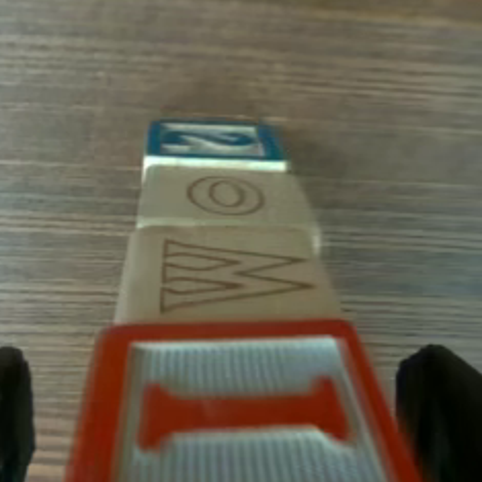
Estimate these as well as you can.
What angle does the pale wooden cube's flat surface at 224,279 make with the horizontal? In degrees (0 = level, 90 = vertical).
88°

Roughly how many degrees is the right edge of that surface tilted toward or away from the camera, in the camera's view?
6° away

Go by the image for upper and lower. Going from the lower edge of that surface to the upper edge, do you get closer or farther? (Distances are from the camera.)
Farther

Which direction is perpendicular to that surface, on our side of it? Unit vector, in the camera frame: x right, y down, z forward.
(0.06, -0.92, -0.40)

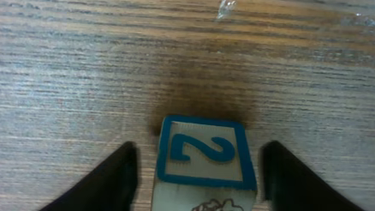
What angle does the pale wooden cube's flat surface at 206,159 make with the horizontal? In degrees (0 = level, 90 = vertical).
86°

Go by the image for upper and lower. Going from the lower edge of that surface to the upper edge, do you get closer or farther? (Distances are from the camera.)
Farther

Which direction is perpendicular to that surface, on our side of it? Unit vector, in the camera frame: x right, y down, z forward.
(0.09, -0.75, -0.65)

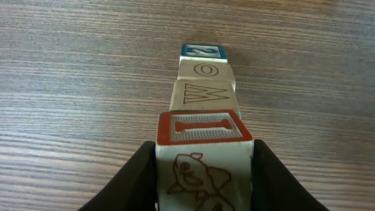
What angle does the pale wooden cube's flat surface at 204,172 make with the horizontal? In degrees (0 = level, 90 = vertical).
17°

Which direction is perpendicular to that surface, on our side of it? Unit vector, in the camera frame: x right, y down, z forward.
(0.03, 0.21, -0.98)

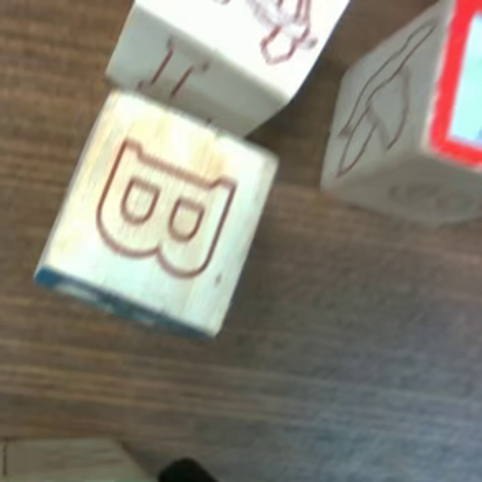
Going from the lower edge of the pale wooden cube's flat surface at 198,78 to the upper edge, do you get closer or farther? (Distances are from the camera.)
Closer

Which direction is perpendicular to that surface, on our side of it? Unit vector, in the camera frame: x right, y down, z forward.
(-0.44, 0.83, -0.33)

